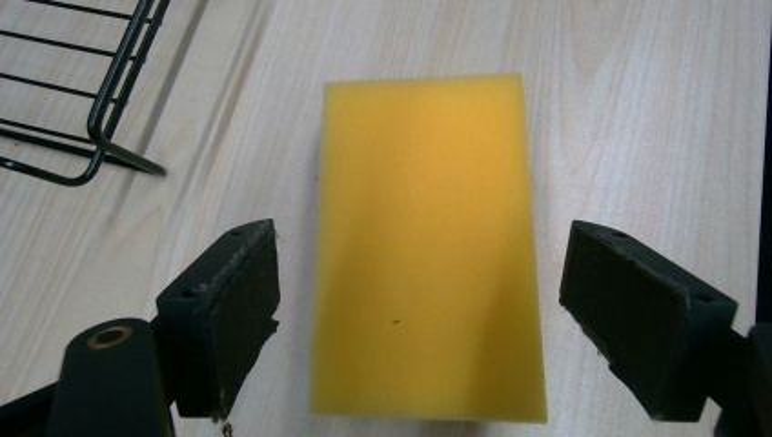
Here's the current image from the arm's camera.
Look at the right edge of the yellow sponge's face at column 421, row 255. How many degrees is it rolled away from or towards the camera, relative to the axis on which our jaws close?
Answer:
6° towards the camera
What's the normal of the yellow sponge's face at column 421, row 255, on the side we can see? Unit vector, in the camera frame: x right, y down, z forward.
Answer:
x=-0.10, y=-0.22, z=-0.97
